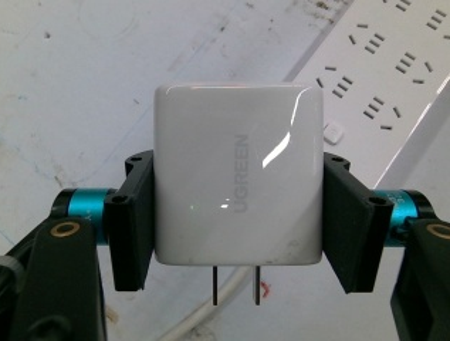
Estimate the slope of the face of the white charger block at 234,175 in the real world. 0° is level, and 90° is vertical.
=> 14°
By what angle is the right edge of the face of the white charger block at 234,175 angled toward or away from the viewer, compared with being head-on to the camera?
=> 5° away from the viewer
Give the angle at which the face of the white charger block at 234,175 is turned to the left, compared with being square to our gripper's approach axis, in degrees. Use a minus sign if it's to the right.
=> 0
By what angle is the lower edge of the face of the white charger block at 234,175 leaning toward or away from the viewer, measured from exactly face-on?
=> 4° away from the viewer
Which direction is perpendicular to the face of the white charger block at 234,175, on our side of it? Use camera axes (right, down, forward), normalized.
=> [0.05, 0.05, -1.00]
